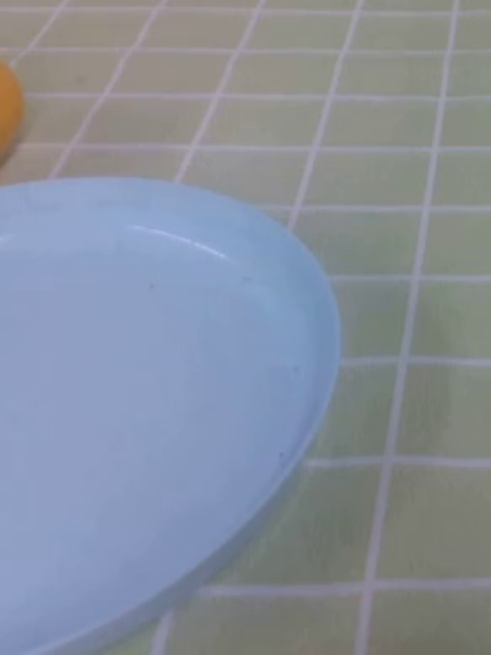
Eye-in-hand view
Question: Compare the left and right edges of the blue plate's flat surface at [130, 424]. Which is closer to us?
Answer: Right.

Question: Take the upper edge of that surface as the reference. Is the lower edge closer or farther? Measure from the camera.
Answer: Closer.

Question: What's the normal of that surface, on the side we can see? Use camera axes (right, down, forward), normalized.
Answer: x=-0.16, y=-0.70, z=-0.70

